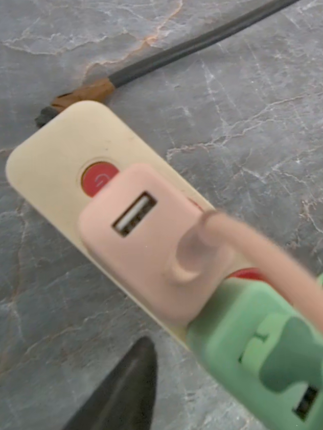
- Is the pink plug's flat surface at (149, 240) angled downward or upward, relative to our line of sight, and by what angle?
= Up by 7 deg
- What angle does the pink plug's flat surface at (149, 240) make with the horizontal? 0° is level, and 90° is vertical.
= 1 deg
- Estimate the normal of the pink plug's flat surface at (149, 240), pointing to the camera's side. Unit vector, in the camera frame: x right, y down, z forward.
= (0.03, -0.19, -0.98)
